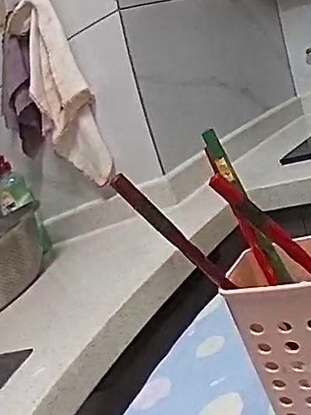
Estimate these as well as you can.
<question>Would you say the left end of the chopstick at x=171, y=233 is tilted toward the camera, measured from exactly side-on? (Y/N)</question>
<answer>Y</answer>
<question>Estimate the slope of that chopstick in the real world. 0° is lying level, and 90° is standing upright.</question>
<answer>67°</answer>
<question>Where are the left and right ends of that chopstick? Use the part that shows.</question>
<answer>x=114, y=177 and x=231, y=289</answer>
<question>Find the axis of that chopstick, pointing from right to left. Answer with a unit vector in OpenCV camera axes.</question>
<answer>(-0.70, -0.66, -0.25)</answer>
